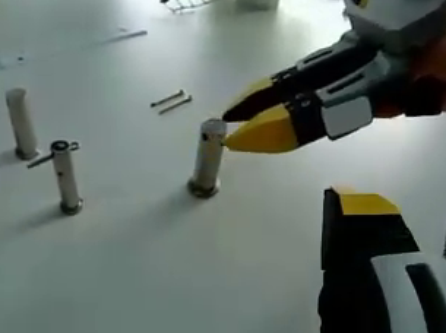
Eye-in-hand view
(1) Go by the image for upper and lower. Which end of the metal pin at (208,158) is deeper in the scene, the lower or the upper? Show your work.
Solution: Ends: upper (215,118); lower (200,198)
Axis, lower to upper (right, down, forward): x=0.15, y=-0.72, z=-0.67
Result: Lower.
